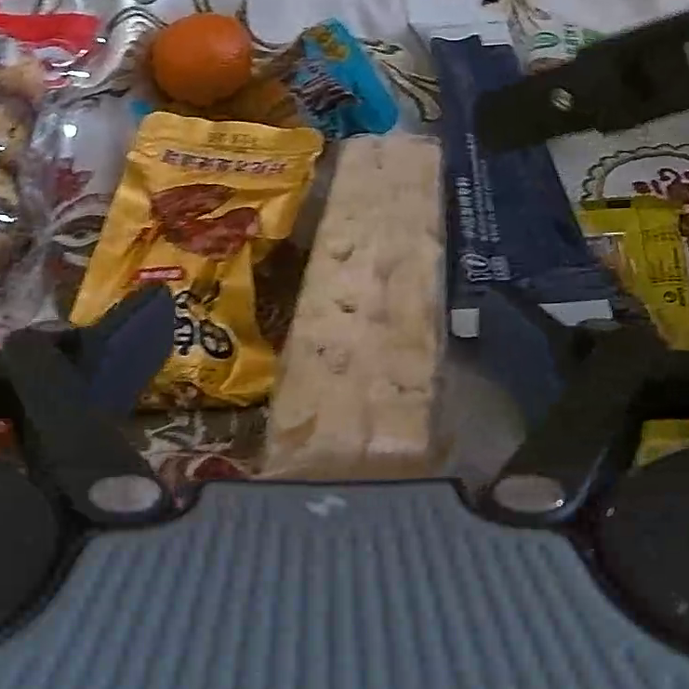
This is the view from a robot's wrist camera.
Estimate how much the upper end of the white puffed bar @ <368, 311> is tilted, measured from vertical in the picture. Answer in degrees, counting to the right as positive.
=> 9
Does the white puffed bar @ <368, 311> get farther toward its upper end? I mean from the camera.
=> yep
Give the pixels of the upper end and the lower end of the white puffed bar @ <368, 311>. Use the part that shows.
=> <395, 131> and <337, 489>
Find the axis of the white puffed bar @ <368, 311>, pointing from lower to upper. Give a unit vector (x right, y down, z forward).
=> x=0.14, y=-0.75, z=0.65
